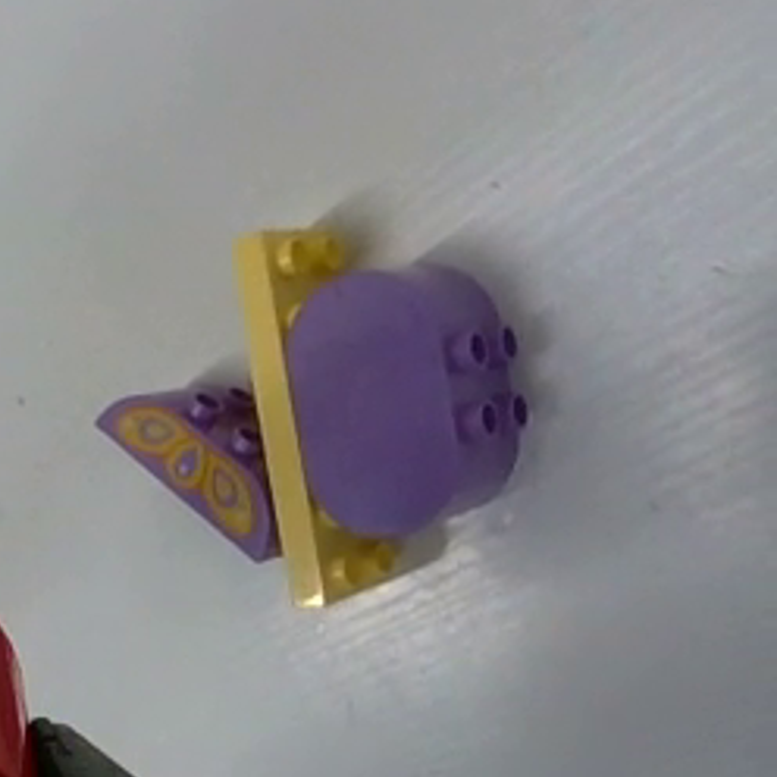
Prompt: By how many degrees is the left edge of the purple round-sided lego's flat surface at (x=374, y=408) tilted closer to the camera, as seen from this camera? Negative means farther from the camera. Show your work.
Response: Normal (right, down, forward): (-0.44, 0.08, -0.89)
Result: -27

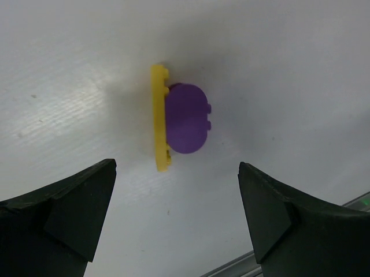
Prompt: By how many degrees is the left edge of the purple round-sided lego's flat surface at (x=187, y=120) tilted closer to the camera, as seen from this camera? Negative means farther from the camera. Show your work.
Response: Normal (right, down, forward): (0.17, 0.27, -0.95)
Result: 11

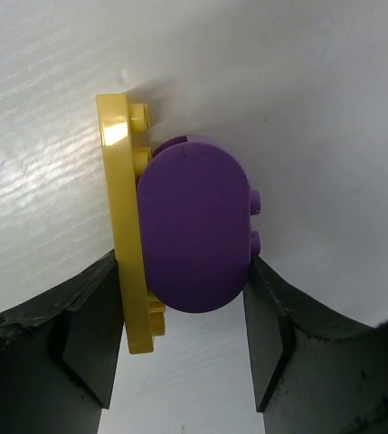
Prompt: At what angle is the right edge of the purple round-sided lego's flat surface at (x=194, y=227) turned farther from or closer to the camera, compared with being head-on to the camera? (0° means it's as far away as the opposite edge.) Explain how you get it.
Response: Normal (right, down, forward): (-0.02, 0.25, -0.97)
Result: 1 degree closer to the camera

